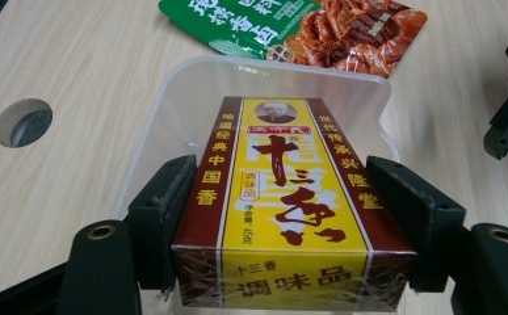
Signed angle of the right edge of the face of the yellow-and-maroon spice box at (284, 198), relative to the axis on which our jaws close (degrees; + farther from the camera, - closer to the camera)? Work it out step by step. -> Normal (right, down, forward): (0.02, -0.82, -0.57)
Line between the fingertips: (1.00, 0.01, -0.01)
Result: 1
